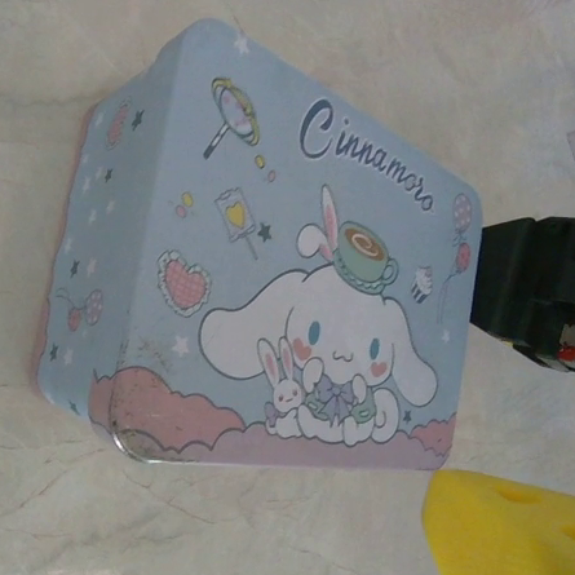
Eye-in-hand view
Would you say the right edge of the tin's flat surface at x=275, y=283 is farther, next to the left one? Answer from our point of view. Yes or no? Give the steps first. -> Normal (right, down, forward): x=0.72, y=0.00, z=-0.69
Result: yes
